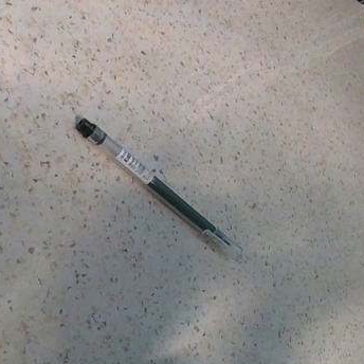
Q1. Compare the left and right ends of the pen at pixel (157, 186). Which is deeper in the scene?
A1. The right end.

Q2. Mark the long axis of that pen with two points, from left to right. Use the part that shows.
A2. (76, 117) and (241, 258)

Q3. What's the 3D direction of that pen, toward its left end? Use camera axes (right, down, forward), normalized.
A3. [-0.60, -0.56, -0.57]

